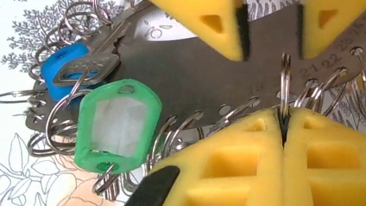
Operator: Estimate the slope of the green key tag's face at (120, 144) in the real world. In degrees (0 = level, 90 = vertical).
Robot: 63°
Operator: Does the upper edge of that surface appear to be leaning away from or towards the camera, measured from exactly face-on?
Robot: towards the camera
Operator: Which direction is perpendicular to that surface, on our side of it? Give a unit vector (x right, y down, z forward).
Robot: (-0.05, 0.73, -0.68)
